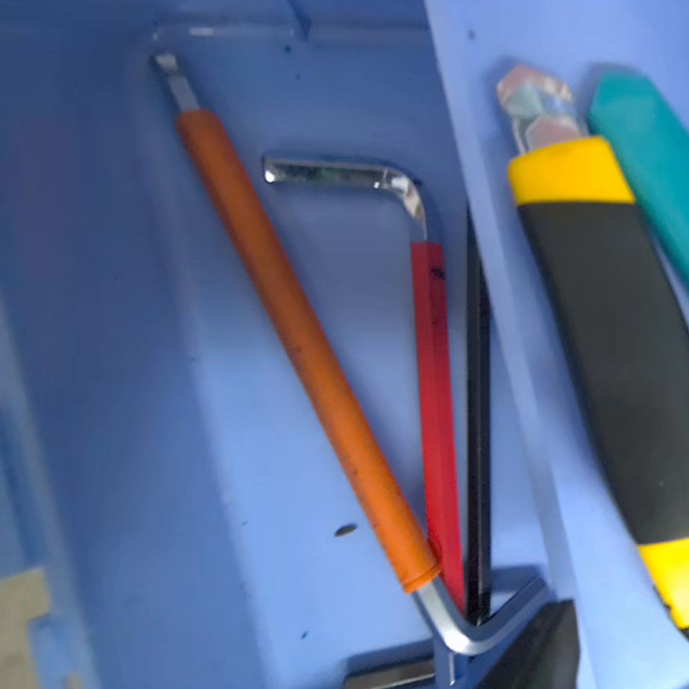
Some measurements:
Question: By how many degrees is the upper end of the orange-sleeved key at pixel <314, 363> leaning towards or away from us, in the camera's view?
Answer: away from us by 7 deg

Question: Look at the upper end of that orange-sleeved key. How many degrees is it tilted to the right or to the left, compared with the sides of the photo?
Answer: to the left by 26 deg

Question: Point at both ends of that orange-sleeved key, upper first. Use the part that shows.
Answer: <183, 92> and <424, 586>

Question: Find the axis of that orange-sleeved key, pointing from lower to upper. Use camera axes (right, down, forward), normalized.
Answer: x=-0.39, y=-0.91, z=0.12

